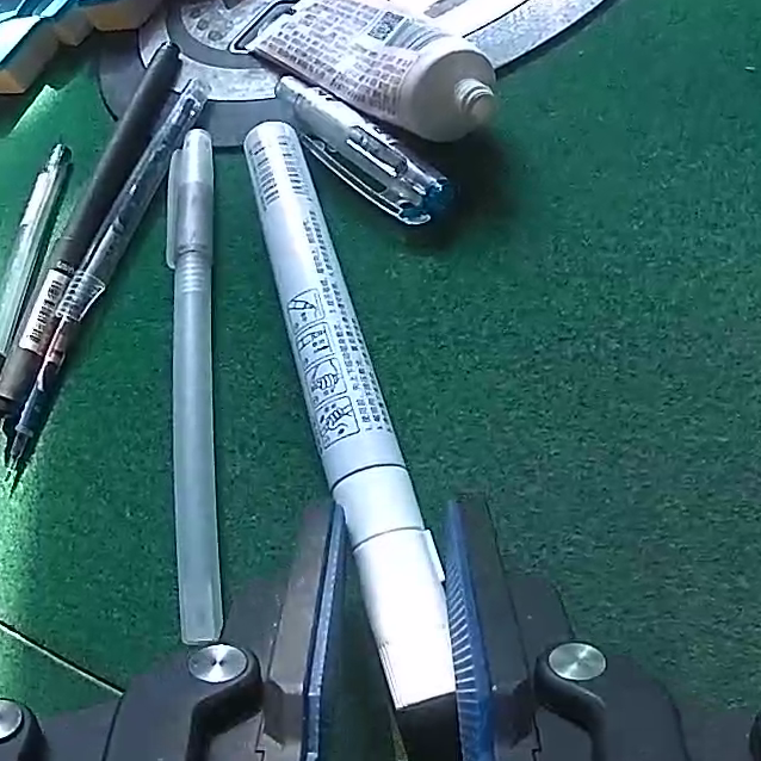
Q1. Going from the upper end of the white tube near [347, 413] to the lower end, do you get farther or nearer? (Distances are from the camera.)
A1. Nearer

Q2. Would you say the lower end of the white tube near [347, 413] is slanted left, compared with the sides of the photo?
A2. No

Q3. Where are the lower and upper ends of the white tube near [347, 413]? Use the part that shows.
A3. [440, 700] and [261, 123]

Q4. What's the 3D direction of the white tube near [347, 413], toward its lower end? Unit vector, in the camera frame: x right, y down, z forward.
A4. [0.28, 0.81, -0.51]

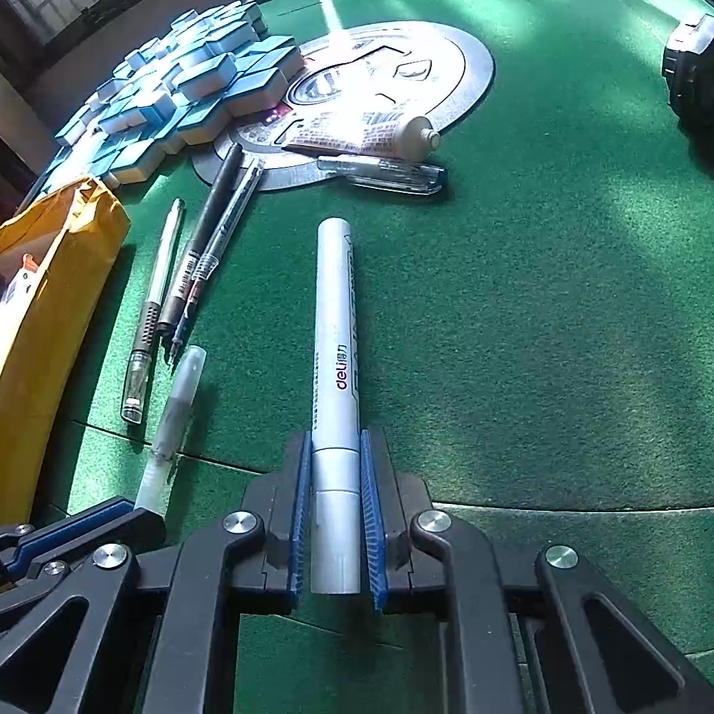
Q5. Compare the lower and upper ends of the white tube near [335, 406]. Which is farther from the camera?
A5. Upper

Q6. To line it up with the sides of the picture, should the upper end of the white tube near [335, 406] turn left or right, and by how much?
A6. Turn it 1 degree right

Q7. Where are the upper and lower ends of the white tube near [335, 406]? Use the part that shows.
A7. [332, 217] and [337, 594]

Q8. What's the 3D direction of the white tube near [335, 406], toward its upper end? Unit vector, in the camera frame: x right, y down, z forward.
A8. [-0.04, -0.83, 0.55]

